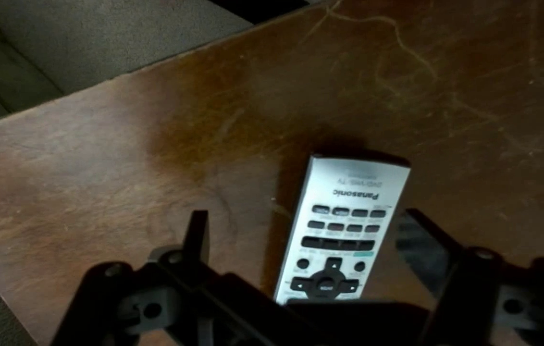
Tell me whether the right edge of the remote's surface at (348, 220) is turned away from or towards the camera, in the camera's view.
Away from the camera
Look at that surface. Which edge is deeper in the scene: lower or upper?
The lower edge
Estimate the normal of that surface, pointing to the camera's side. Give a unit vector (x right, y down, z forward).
[0.18, 0.40, -0.90]
